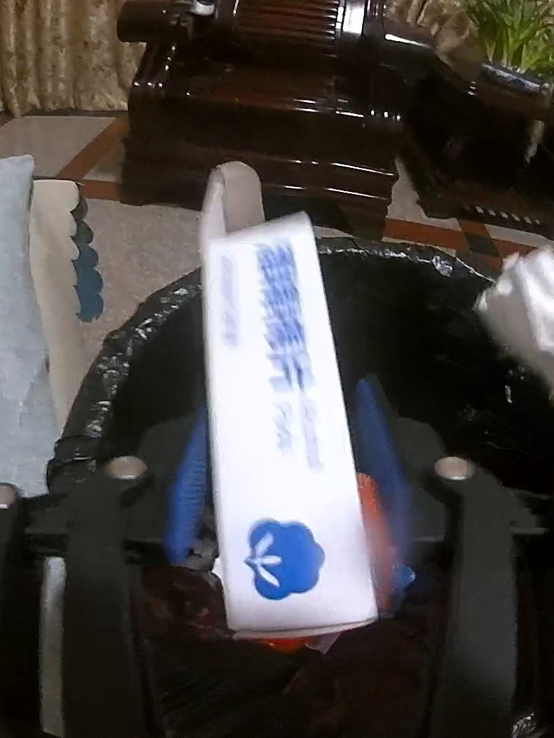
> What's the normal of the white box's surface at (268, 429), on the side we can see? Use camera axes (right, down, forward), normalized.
x=-0.32, y=-0.33, z=-0.89
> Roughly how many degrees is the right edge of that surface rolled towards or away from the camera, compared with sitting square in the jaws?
18° towards the camera.
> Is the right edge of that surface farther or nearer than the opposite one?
Nearer.
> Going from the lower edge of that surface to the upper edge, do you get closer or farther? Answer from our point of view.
Farther.
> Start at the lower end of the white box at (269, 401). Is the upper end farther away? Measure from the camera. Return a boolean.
True
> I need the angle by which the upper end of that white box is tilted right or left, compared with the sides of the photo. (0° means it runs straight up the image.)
7° left.
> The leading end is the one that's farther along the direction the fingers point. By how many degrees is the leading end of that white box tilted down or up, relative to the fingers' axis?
40° up.
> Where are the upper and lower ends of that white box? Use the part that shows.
(246, 162) and (300, 635)
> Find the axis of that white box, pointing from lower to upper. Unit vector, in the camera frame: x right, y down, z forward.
x=-0.11, y=-0.91, z=0.40
